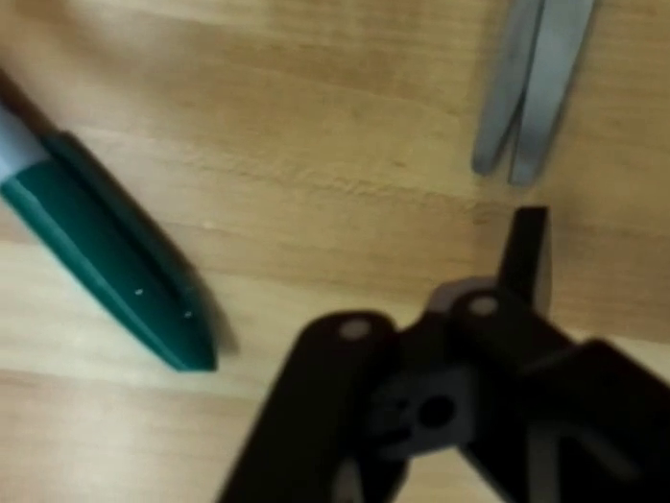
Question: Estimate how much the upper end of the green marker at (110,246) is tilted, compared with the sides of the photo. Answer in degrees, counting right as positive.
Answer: -38

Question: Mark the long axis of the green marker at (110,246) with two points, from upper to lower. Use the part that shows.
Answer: (1,104) and (208,373)

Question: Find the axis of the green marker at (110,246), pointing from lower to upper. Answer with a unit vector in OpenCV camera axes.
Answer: x=-0.57, y=-0.82, z=-0.01

